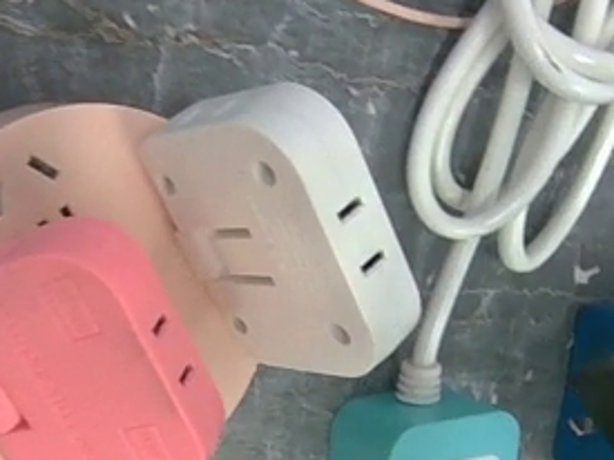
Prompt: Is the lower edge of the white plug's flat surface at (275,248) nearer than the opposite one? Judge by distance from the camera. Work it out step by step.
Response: Normal (right, down, forward): (-0.61, 0.50, -0.61)
Result: No.

